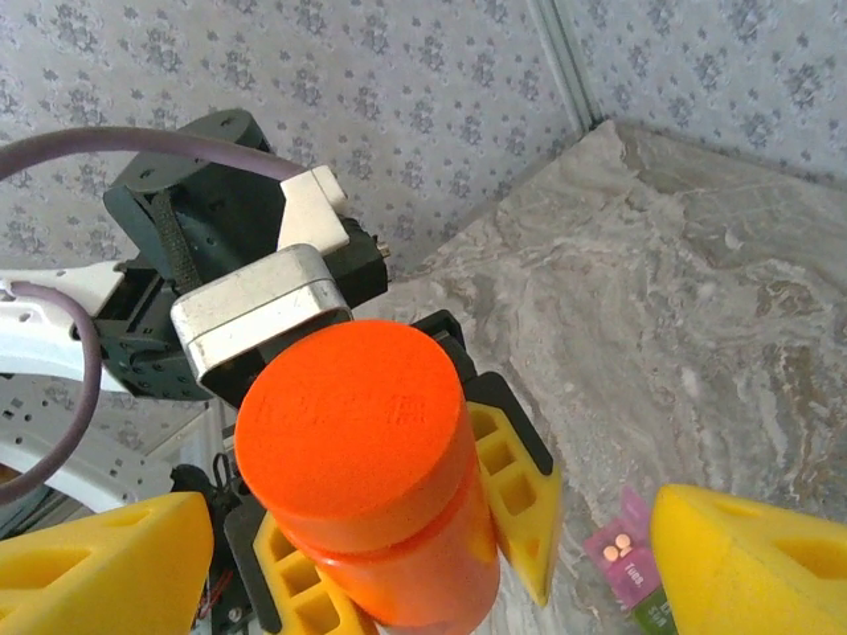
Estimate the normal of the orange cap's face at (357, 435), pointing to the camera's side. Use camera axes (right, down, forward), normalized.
(-0.15, -0.59, -0.80)

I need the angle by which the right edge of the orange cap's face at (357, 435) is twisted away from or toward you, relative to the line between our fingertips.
Toward me by 7°

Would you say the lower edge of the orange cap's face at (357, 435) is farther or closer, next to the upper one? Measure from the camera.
Closer

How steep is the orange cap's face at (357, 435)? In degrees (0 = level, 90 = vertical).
22°

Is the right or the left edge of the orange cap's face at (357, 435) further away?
The left edge

